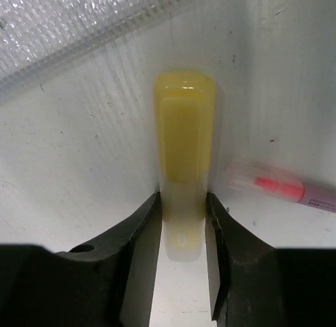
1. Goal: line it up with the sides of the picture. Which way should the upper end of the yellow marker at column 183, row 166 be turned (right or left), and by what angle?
turn it right by 1°
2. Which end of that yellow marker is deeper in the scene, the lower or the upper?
the lower end
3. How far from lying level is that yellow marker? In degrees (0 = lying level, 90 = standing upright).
2°
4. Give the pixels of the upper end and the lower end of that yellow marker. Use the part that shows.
column 182, row 71 and column 184, row 260
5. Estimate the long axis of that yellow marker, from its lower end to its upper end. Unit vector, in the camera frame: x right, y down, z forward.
(-0.04, -0.79, -0.61)
